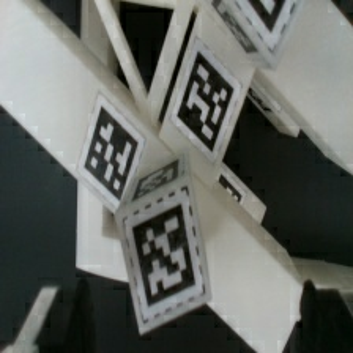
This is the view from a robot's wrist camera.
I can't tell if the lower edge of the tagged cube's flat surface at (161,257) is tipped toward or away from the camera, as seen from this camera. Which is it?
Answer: Away from the camera
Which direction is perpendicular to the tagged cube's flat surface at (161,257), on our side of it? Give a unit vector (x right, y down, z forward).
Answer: [-0.04, 0.26, -0.97]
